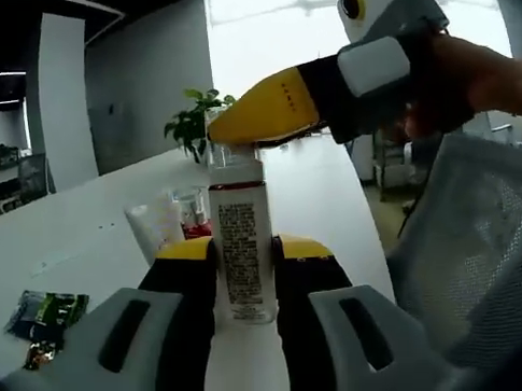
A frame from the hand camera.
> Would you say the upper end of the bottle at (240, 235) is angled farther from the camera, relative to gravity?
yes
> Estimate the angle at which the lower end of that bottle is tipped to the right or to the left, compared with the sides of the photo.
to the right by 6 deg
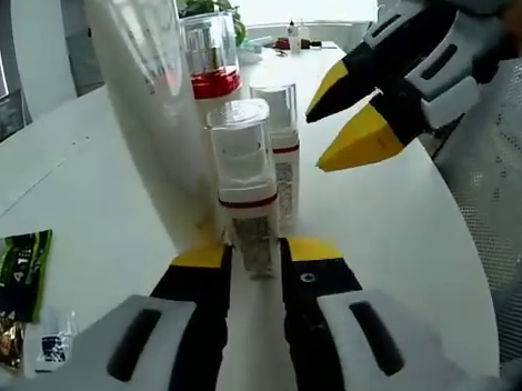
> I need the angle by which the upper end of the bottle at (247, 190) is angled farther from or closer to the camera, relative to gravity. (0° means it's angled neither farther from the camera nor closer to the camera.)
farther from the camera by 6 deg
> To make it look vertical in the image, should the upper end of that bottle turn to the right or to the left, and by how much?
turn it to the right by 10 deg
